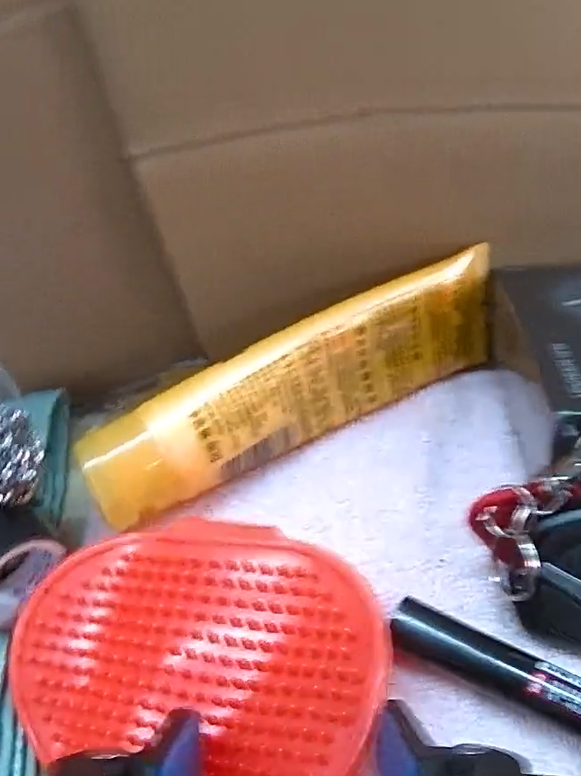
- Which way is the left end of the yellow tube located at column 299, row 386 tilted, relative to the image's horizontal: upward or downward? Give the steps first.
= Ends: left column 94, row 498; right column 509, row 286
Result: Down
